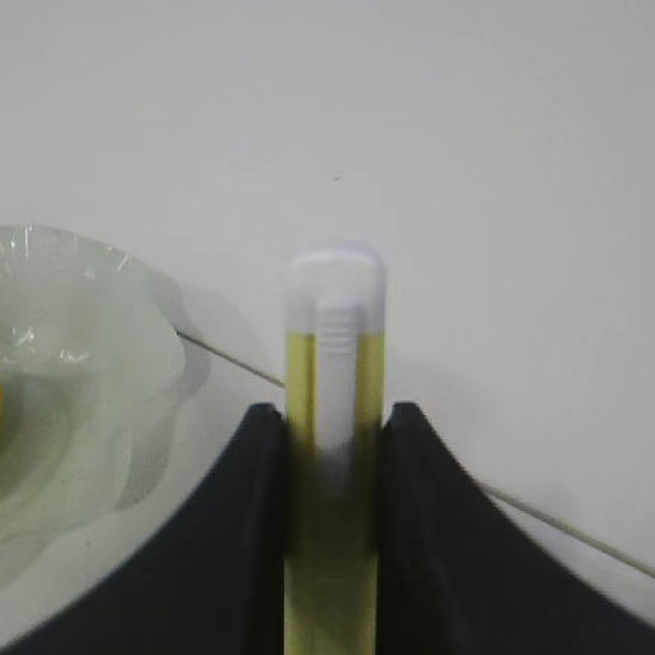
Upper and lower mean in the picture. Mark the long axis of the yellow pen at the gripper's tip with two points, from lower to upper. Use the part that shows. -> (327, 654) and (338, 246)
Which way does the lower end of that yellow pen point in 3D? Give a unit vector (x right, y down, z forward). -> x=-0.02, y=0.98, z=0.22
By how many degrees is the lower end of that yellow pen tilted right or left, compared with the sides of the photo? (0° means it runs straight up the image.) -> 2 deg left
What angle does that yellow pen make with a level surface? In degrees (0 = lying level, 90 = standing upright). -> 52 deg
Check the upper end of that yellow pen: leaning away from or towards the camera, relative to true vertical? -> away
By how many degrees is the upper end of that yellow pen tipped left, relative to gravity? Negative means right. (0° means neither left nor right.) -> -8
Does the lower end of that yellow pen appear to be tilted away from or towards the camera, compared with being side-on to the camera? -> away
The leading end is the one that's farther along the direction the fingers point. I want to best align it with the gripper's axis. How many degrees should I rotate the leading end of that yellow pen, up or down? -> turn it 74 deg down
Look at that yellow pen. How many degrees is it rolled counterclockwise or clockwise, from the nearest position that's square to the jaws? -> 2 deg clockwise
